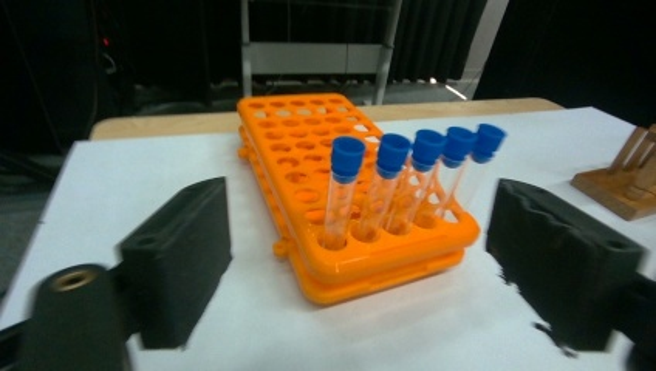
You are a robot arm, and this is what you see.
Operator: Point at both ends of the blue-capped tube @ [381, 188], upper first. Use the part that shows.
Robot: [398, 135] and [364, 241]
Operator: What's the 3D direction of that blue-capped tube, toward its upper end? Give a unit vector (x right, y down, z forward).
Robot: (0.11, -0.71, -0.70)
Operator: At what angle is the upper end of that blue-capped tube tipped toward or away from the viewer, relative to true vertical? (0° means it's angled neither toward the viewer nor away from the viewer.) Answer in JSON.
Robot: {"direction": "toward", "degrees": 8}
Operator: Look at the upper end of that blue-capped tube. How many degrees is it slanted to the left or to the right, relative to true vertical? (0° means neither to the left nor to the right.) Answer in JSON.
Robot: {"direction": "right", "degrees": 3}
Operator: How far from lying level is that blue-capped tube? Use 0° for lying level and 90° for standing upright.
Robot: 81 degrees
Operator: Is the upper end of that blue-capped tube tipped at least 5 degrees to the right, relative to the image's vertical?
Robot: Yep
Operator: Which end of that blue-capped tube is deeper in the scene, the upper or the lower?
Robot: Lower
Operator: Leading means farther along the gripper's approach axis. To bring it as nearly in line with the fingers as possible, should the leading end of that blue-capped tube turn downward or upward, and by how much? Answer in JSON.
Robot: {"turn": "up", "degrees": 63}
